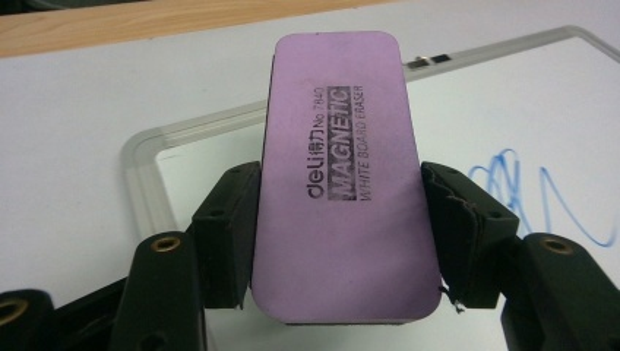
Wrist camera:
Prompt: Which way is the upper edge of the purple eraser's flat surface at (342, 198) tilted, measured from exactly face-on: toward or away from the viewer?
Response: away from the viewer

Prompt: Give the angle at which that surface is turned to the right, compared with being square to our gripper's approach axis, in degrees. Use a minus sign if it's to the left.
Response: -1

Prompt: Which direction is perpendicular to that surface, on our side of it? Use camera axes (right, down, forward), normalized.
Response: [-0.01, -0.39, -0.92]

